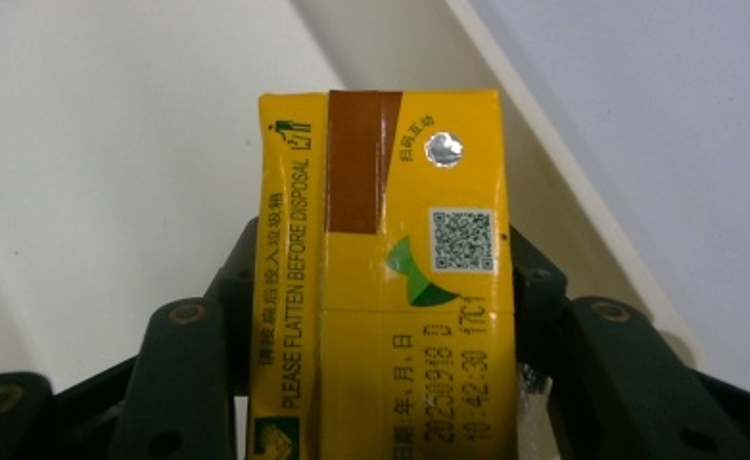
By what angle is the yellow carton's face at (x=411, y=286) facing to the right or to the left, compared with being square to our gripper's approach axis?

Left by 2°

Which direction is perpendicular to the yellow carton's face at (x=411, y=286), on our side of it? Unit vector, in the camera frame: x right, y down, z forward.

x=0.04, y=-0.17, z=-0.98

